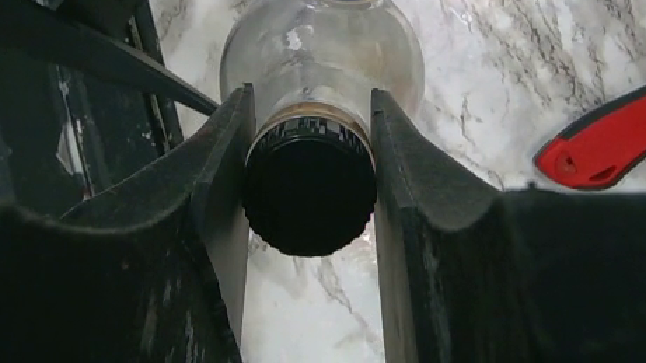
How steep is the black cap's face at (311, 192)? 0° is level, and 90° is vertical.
20°
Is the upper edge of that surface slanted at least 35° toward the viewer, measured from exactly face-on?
no
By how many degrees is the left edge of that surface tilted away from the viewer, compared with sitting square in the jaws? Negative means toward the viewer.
-2
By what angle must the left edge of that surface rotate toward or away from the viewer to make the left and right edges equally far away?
turn it toward the viewer by 1°
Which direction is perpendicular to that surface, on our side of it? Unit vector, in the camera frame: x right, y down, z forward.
[-0.01, 0.37, -0.93]
